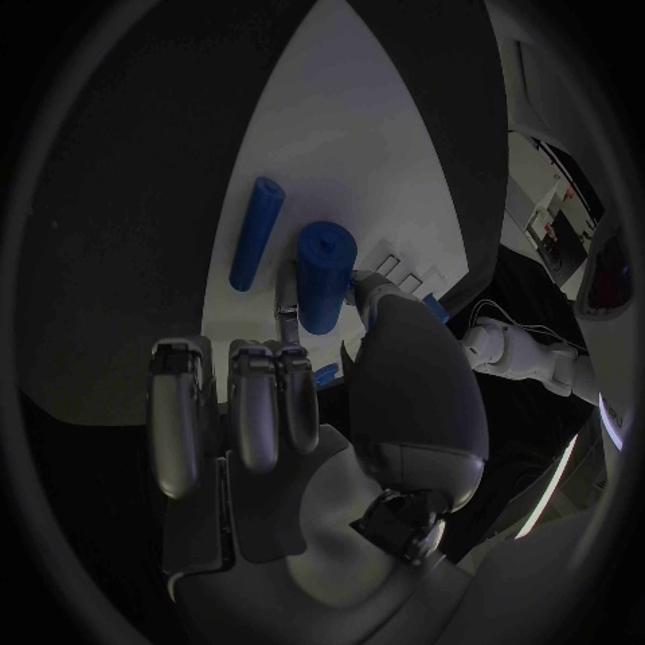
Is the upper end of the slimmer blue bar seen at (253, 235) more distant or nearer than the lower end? nearer
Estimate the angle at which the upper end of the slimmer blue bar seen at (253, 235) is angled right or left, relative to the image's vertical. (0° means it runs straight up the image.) right by 16 degrees
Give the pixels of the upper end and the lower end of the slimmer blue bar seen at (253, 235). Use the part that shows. (271, 180) and (239, 291)
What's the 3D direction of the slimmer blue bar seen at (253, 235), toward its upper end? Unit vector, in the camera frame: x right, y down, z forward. [0.50, -0.58, -0.64]
